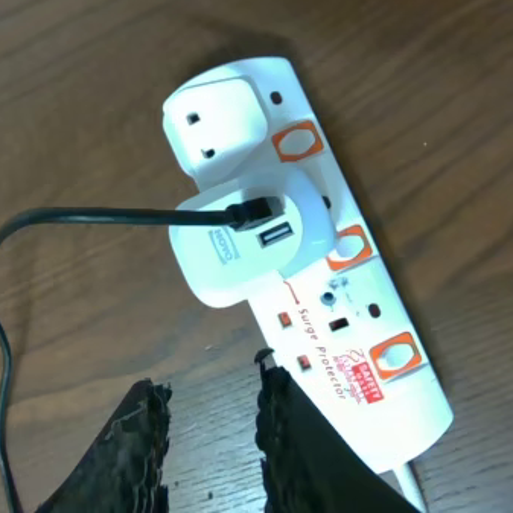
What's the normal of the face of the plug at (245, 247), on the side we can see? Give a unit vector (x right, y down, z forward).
x=-0.16, y=0.07, z=-0.98

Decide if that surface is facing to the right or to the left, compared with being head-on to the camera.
Left

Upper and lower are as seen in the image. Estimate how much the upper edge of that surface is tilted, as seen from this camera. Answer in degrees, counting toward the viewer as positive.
3

